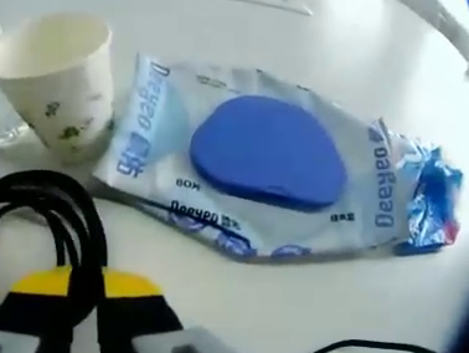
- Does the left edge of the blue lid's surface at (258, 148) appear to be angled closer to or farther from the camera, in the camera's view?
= Closer.
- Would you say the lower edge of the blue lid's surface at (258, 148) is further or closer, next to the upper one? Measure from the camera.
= Closer.
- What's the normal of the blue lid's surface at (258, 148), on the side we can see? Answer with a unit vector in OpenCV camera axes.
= (0.21, -0.42, -0.88)
